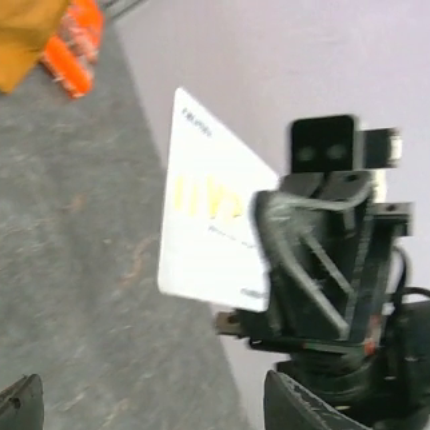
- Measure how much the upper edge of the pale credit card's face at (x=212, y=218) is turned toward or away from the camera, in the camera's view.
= Toward by 3°.
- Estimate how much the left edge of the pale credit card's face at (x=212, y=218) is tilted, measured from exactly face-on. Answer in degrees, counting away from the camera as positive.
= -66
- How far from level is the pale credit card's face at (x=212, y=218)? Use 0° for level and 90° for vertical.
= 23°.
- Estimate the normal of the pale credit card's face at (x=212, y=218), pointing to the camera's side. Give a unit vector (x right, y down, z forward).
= (0.92, 0.02, -0.40)
